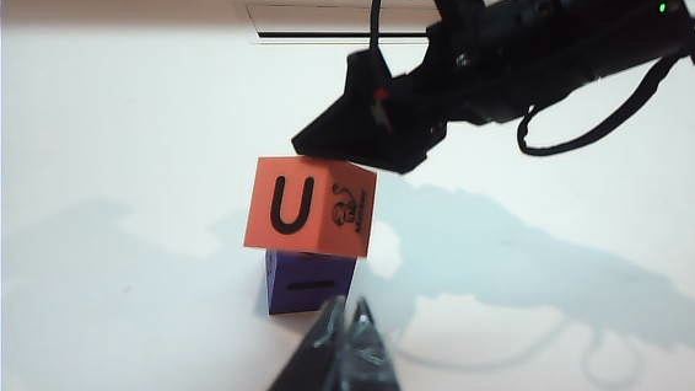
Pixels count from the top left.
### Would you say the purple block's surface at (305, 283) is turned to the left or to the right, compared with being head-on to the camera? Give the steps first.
Normal (right, down, forward): x=0.17, y=0.68, z=-0.71
Result: To the right

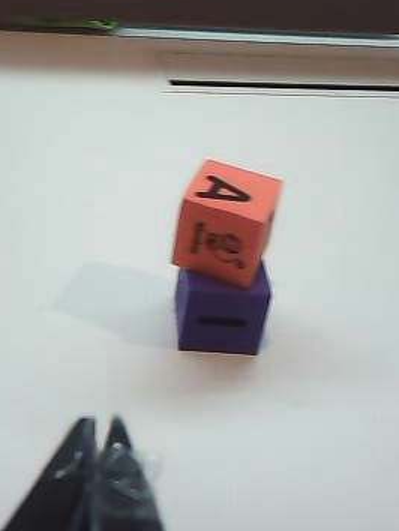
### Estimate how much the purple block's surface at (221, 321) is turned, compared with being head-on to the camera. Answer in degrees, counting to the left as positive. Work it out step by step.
Normal (right, down, forward): x=0.06, y=0.64, z=-0.77
Result: -7

